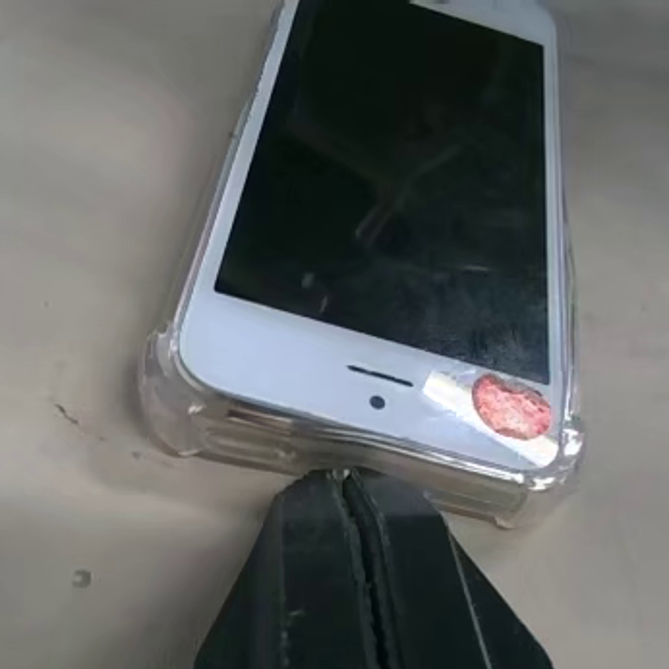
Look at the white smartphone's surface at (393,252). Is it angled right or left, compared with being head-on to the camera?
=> Right
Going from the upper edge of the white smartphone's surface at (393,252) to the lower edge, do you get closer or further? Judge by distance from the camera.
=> Closer
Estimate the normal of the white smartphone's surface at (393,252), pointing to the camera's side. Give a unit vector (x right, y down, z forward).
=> (0.24, -0.59, -0.77)
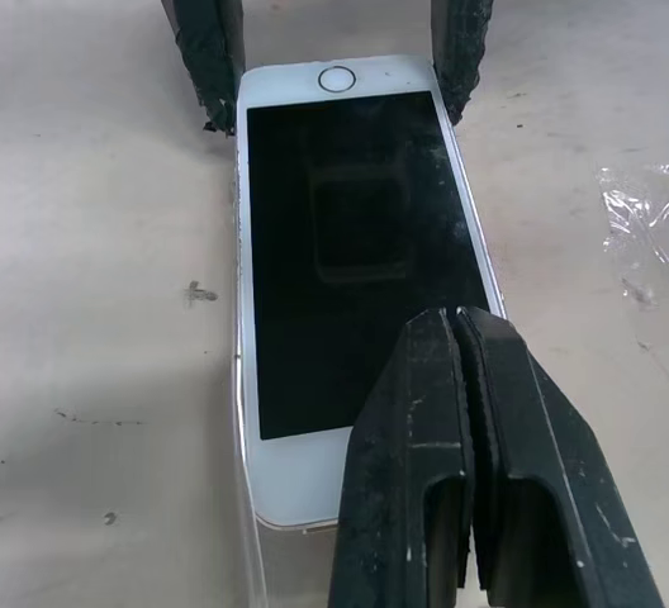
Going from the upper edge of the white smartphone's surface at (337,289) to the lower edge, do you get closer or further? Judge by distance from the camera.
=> Closer
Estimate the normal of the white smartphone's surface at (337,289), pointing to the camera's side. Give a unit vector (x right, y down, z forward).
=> (-0.08, -0.48, -0.88)
